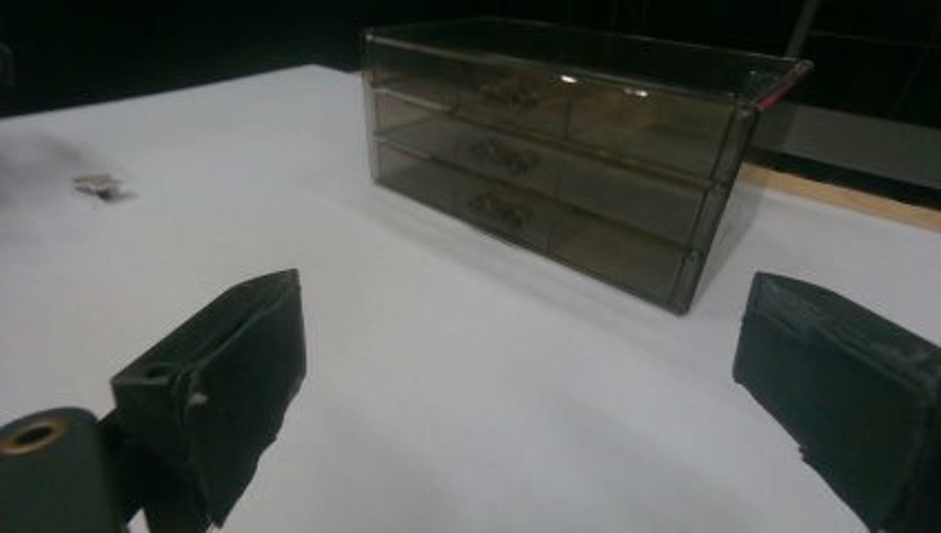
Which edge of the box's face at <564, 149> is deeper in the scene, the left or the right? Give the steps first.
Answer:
Normal (right, down, forward): [-0.63, 0.39, -0.67]
Result: Left
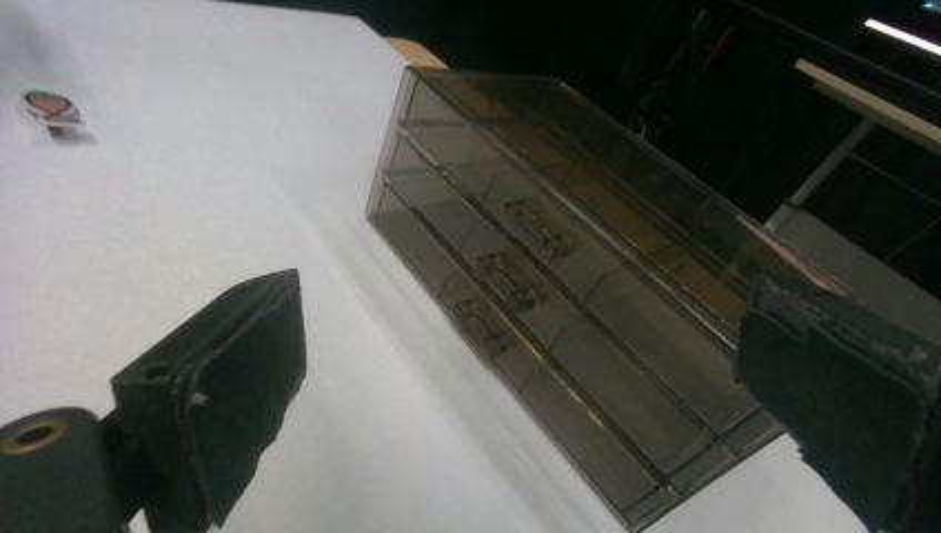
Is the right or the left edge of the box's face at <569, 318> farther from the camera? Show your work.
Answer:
Normal (right, down, forward): [-0.70, 0.19, -0.69]
Result: Left
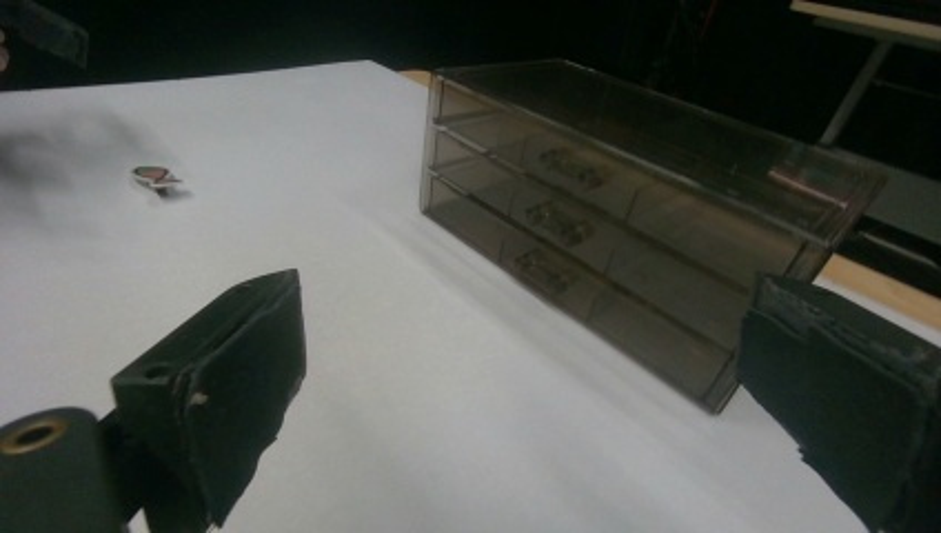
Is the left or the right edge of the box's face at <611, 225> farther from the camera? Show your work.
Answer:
Normal (right, down, forward): [-0.70, 0.31, -0.64]
Result: Left
